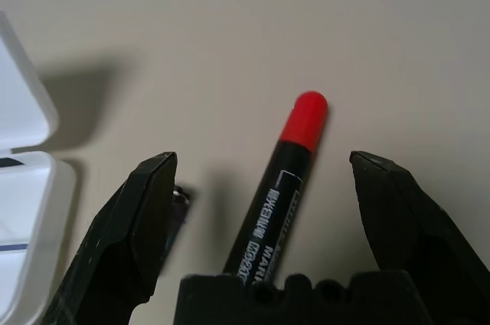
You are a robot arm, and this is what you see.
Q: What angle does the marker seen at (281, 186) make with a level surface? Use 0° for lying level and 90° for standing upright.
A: 2 degrees
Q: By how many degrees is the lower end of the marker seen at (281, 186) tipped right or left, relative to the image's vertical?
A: 21 degrees left
